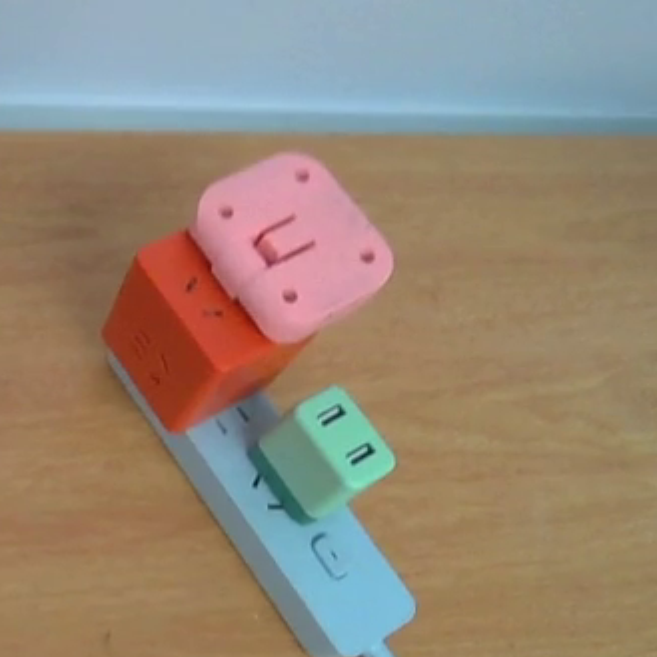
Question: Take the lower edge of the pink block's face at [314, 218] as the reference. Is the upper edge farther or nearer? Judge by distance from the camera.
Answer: farther

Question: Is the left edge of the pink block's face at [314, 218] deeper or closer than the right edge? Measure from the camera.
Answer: closer

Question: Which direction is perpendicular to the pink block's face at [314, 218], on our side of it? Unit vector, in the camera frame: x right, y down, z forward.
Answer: (0.38, -0.47, -0.80)

